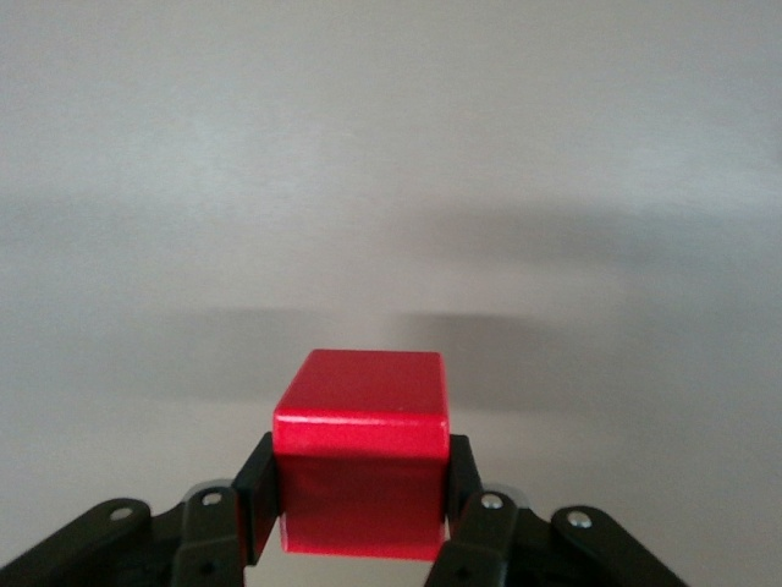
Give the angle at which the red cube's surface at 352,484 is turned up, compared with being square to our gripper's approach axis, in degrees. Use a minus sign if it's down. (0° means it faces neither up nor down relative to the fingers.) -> -7
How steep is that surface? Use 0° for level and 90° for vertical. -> 1 deg
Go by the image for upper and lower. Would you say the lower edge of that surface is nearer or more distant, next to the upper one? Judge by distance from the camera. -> More distant
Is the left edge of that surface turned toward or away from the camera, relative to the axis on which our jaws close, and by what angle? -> 3 deg away
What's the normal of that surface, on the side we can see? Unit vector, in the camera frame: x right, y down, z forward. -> [-0.07, 0.21, -0.98]
